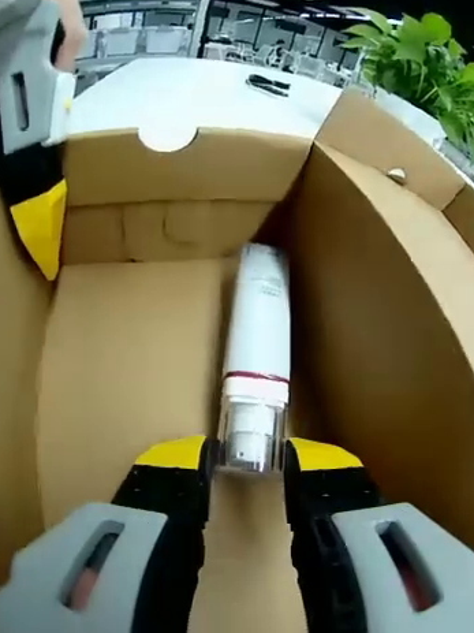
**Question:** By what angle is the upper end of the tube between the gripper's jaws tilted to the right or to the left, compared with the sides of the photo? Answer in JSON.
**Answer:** {"direction": "right", "degrees": 4}

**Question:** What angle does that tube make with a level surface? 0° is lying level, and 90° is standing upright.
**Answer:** 4°.

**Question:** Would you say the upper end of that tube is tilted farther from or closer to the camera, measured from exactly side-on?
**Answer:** Farther.

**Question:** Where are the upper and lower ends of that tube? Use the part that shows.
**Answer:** column 264, row 244 and column 248, row 473

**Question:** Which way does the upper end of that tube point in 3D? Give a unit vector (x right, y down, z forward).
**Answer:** [0.09, -0.85, 0.51]

